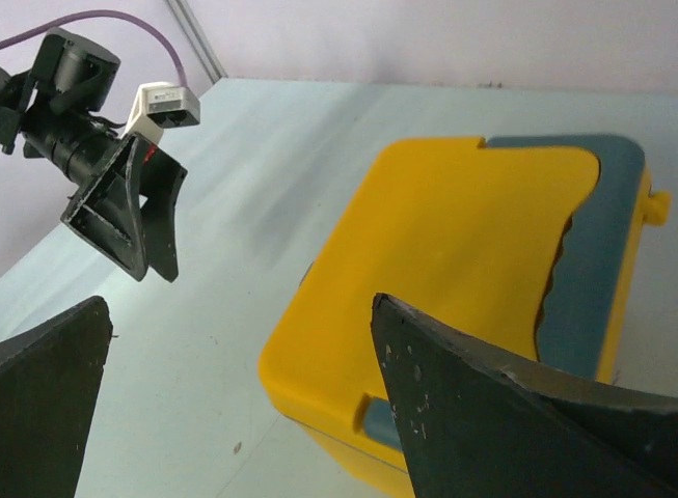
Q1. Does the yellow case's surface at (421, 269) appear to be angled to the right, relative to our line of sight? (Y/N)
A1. N

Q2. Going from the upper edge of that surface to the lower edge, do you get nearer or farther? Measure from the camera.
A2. Nearer.

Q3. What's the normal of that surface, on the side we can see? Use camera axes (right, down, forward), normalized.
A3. (-0.31, -0.63, -0.71)

